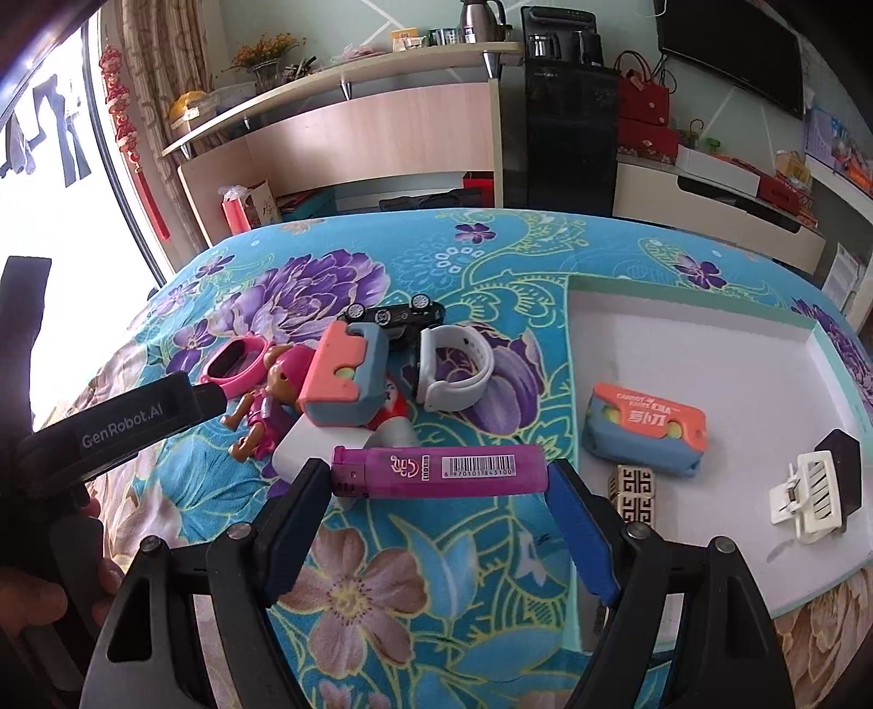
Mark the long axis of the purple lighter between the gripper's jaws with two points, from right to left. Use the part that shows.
(547, 467) and (331, 473)
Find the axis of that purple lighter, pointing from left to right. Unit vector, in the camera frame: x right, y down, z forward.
x=1.00, y=-0.03, z=0.00
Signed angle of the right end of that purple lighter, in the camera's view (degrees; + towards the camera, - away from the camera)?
0
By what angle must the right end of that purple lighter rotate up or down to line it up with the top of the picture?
Turn it 2° down.
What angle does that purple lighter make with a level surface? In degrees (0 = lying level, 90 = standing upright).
5°.
